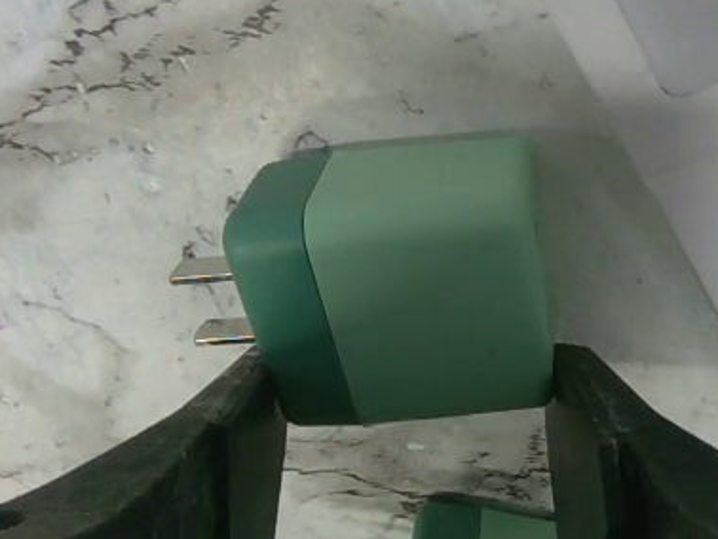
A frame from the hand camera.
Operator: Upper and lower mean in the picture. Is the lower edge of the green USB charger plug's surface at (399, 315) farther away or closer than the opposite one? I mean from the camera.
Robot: Farther away
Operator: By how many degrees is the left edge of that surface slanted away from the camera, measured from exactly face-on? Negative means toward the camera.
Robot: 7
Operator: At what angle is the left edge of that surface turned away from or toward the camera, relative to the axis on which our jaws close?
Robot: 3 degrees away
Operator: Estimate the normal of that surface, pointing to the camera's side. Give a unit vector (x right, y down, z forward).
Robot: x=-0.14, y=0.50, z=-0.85
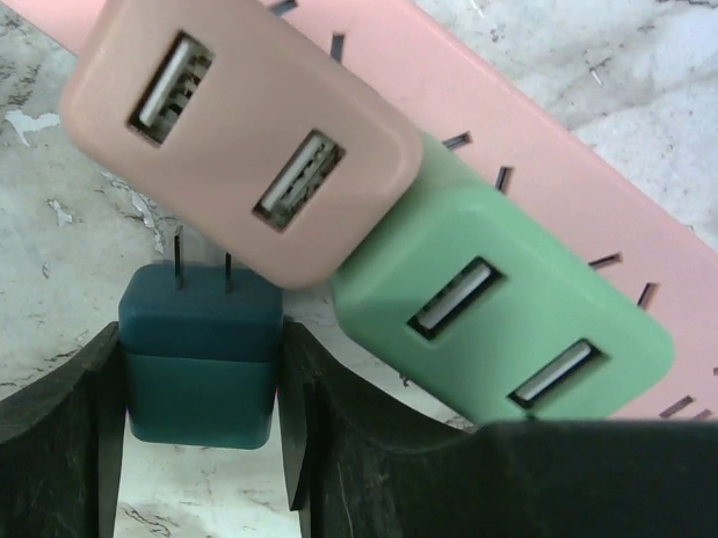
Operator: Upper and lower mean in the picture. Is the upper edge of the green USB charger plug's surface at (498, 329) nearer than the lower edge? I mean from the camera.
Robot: Yep
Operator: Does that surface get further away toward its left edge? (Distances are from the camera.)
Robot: Nope
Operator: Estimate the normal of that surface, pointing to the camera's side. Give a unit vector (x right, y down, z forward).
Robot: x=0.11, y=0.37, z=-0.92
